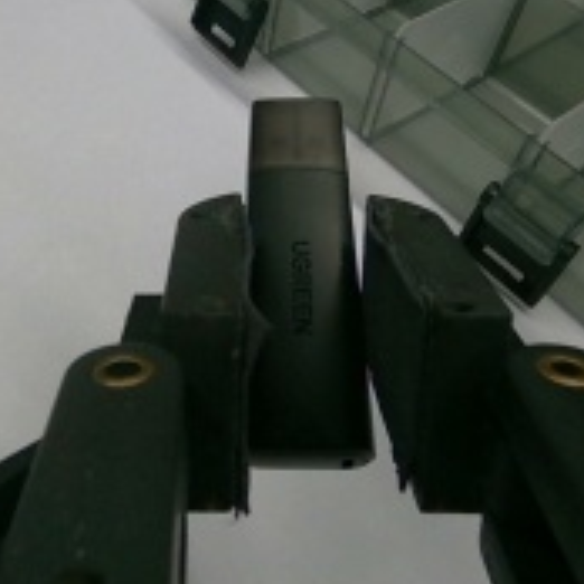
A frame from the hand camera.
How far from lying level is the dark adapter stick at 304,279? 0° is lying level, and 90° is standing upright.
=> 14°.
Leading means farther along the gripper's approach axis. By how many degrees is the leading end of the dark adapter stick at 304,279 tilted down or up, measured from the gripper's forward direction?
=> Up by 46°.
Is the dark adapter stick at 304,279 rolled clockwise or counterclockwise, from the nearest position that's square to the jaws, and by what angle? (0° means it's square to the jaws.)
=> Counterclockwise by 3°.
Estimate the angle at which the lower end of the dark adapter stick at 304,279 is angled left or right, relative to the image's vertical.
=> Right by 4°.
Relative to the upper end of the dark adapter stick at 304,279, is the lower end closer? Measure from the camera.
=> Yes.
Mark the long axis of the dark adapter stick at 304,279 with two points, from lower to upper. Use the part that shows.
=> 318,466 and 291,99
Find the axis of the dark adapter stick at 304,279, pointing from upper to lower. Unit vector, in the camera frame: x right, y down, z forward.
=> x=0.06, y=0.94, z=-0.34
